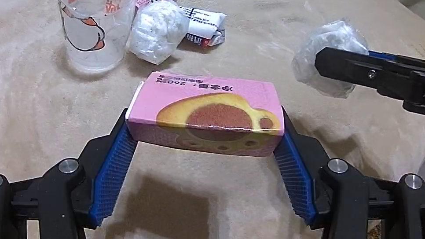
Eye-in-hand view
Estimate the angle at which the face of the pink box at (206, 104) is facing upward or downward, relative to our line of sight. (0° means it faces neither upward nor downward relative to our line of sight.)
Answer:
Upward by 46°
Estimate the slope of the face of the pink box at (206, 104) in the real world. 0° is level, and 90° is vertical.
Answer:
13°
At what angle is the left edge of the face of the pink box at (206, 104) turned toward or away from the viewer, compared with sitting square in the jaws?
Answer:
Toward the viewer by 2°
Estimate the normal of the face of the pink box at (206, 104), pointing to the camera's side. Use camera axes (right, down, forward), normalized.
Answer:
[0.06, -0.69, -0.72]
